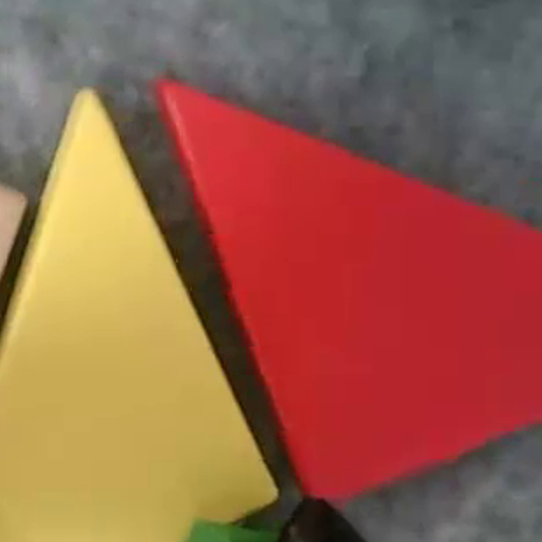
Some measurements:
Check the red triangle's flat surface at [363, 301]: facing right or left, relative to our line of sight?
Right
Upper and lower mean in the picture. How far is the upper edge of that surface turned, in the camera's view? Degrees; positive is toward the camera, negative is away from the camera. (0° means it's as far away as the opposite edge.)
14
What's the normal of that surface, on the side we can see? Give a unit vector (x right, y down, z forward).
(0.33, 0.18, -0.93)
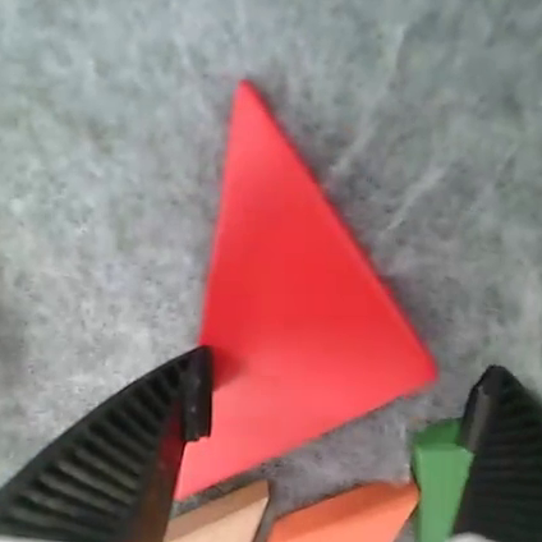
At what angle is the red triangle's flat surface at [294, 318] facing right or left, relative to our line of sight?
6° left
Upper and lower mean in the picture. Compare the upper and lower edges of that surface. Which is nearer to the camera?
Upper
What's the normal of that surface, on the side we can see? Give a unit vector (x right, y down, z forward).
(-0.13, 0.33, -0.93)
